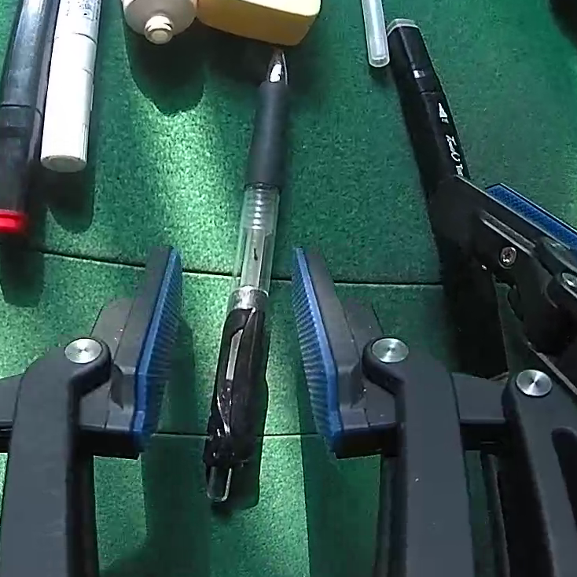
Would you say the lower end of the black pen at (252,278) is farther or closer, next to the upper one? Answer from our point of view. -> Closer.
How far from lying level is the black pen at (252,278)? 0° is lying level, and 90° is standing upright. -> 5 deg.
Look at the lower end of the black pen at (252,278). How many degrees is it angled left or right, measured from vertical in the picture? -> Left by 7 deg.
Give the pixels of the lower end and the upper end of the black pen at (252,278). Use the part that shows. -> (220,502) and (279,51)
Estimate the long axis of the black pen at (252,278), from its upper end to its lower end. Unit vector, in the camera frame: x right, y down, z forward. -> x=-0.09, y=0.96, z=-0.26
